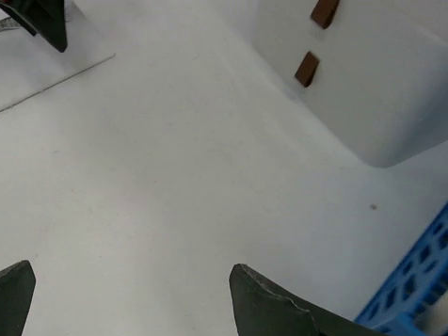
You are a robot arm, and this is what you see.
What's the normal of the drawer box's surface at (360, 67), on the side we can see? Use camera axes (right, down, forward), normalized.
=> x=-0.85, y=0.39, z=-0.36
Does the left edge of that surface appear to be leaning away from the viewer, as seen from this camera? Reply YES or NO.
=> YES
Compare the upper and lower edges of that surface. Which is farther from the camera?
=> lower
